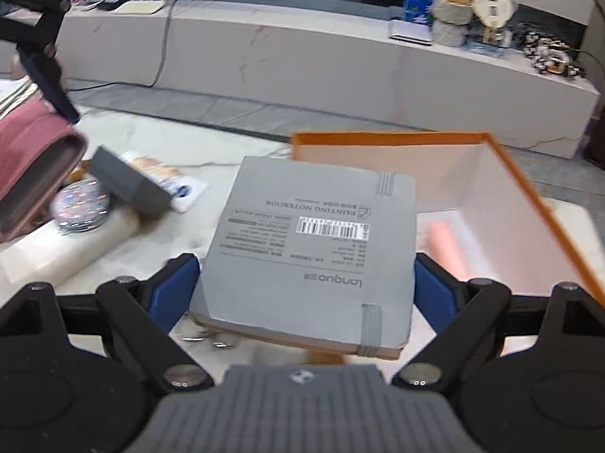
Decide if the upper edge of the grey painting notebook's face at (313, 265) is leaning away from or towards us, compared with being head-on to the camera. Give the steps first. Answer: Normal (right, down, forward): x=-0.06, y=-0.50, z=-0.86
Result: away
